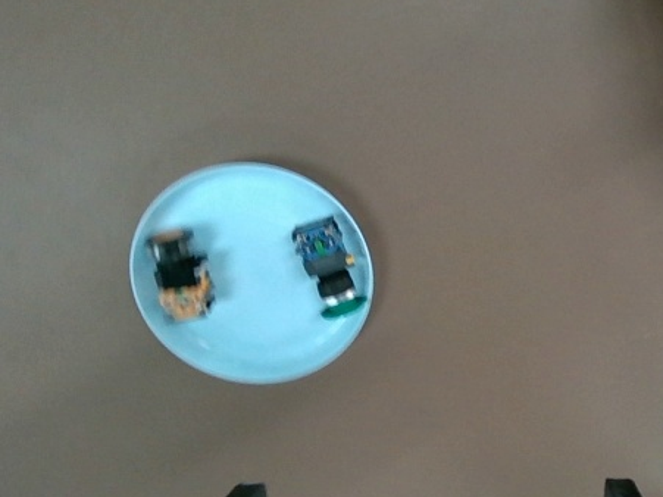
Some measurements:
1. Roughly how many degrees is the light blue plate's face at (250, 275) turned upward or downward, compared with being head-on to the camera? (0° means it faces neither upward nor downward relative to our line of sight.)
Downward by 21°.
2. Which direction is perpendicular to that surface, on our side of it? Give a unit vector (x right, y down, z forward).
(-0.04, 0.30, -0.95)
